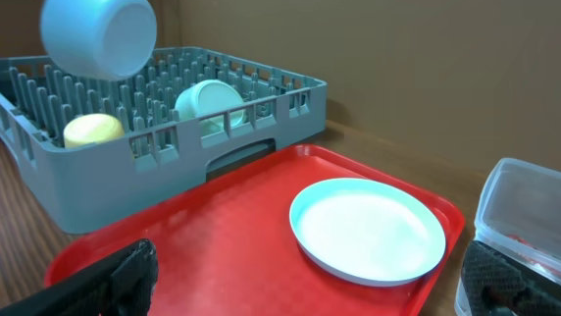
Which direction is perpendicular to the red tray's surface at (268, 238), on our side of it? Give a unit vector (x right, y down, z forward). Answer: [0.03, -0.88, -0.47]
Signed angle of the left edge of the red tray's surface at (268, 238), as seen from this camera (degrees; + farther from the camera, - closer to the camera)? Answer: 0
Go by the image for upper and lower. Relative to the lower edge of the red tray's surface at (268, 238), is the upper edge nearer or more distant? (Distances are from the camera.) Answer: more distant
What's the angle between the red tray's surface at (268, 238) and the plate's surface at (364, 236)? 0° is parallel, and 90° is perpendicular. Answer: 1°
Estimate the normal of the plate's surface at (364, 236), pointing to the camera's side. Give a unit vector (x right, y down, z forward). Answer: [0.04, -0.87, -0.49]
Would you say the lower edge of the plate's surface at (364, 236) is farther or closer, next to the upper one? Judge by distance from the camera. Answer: closer
